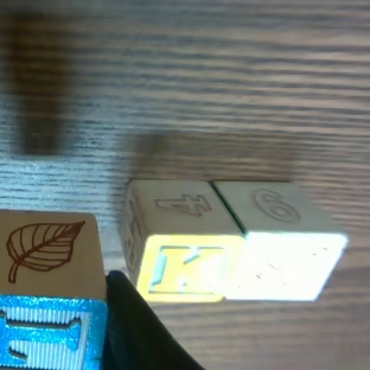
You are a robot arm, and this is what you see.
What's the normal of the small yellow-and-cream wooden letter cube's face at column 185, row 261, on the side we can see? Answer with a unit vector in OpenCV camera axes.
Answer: x=0.27, y=0.54, z=-0.80
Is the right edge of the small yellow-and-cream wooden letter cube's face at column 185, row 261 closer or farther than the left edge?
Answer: farther
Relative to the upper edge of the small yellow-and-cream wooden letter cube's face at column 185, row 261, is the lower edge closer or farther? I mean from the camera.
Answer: farther
